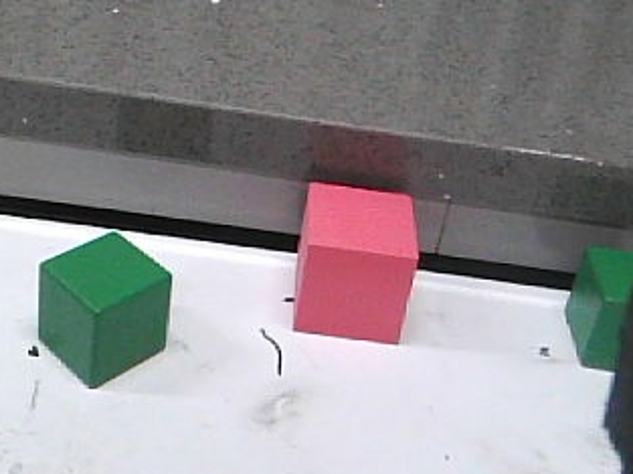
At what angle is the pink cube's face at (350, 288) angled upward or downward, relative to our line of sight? 40° downward
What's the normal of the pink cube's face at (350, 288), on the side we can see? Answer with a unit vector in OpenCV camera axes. (-0.03, 0.60, -0.80)
